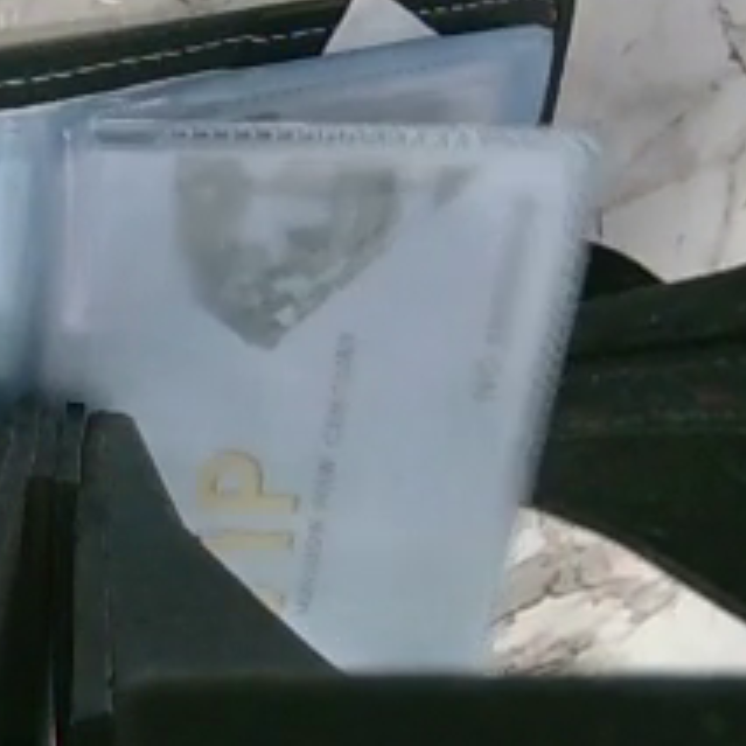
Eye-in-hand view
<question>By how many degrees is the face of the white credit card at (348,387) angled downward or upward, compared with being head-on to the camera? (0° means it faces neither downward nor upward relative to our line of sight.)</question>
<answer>Downward by 30°.</answer>
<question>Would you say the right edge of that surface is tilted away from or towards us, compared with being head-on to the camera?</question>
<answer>Away from us.</answer>
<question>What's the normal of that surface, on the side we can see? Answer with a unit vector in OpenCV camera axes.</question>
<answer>(0.16, 0.49, -0.86)</answer>
